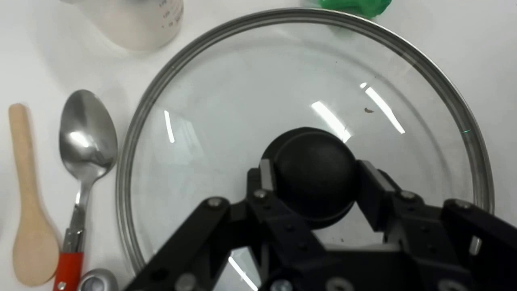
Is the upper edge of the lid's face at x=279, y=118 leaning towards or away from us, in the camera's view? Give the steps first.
Normal (right, down, forward): [0.03, -0.22, -0.98]
Result: Away.
